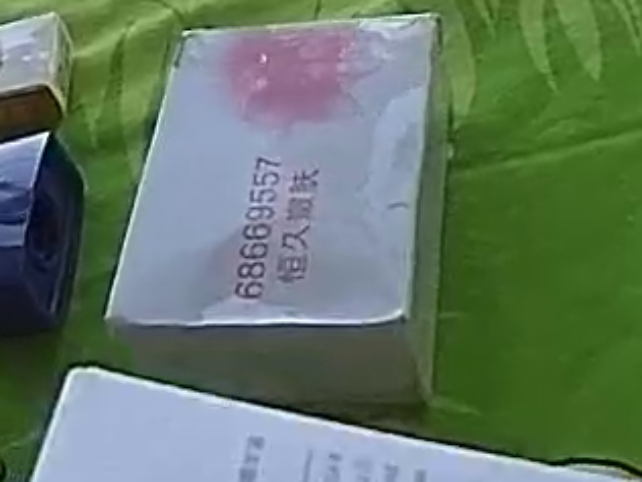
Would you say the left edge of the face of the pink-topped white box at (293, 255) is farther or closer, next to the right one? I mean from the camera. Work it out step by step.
Normal (right, down, forward): x=-0.22, y=-0.58, z=-0.79
Result: Farther
